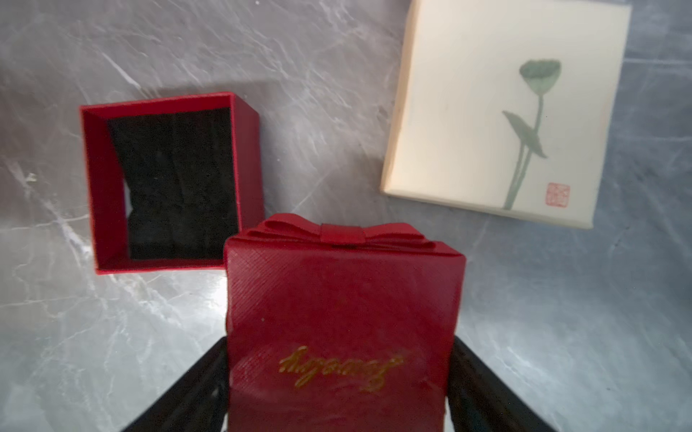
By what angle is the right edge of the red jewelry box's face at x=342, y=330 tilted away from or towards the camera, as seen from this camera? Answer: Away from the camera by 2°.
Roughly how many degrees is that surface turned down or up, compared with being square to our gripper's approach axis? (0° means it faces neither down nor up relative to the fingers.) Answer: Up by 21°.
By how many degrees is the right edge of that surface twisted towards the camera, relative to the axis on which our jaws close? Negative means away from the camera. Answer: -1
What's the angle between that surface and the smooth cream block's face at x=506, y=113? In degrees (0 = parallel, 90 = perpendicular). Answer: 7°.
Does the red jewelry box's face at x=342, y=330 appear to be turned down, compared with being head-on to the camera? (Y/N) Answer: Y
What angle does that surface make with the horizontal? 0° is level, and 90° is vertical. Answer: 6°.
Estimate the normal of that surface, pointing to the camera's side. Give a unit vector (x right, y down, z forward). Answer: [0.04, 0.12, -0.99]
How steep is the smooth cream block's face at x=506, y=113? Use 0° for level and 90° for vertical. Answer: 1°.
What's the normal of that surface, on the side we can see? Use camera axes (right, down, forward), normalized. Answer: [-0.05, 0.05, -1.00]
